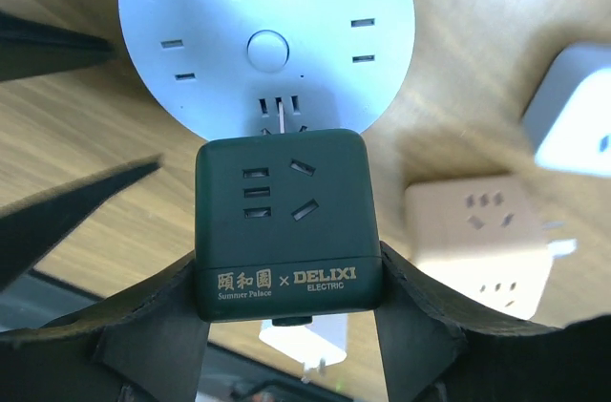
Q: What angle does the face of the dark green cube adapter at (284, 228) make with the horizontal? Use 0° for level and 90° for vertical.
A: 59°
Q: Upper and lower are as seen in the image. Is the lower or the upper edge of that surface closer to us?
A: The lower edge
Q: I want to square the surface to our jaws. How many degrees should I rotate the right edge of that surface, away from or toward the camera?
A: Turn it 1° away from the camera
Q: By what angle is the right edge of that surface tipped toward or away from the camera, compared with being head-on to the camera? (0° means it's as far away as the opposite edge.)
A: 4° toward the camera
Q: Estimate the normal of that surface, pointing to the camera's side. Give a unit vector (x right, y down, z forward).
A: x=-0.02, y=-0.26, z=-0.96
